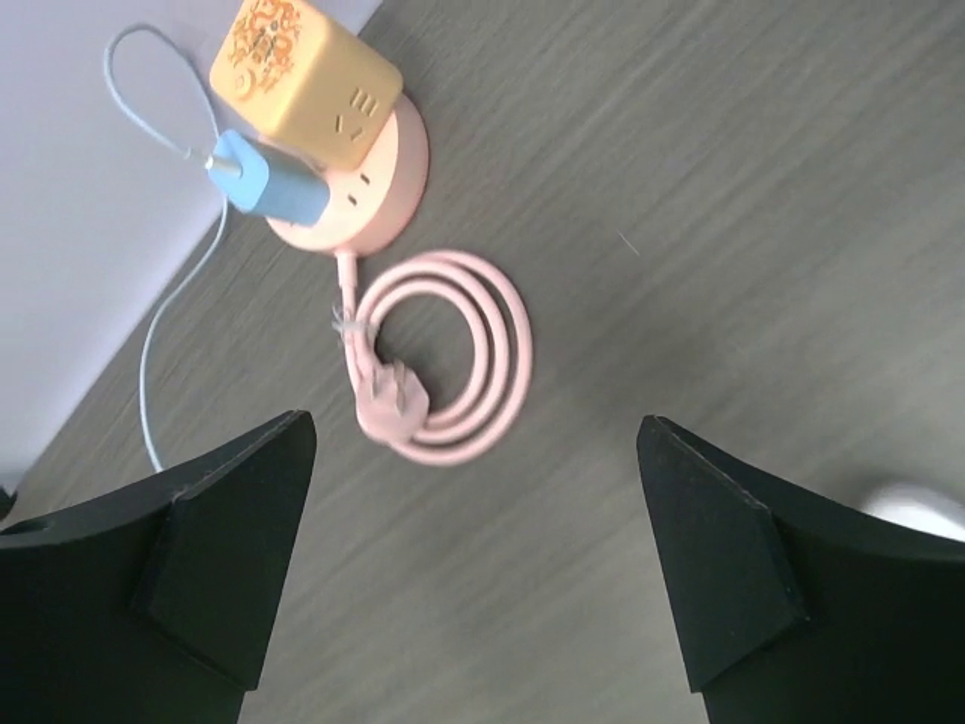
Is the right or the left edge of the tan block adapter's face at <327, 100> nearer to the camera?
Left
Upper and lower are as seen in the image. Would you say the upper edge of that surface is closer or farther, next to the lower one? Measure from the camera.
Closer
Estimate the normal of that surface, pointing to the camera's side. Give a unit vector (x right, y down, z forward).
(0.63, 0.65, -0.43)
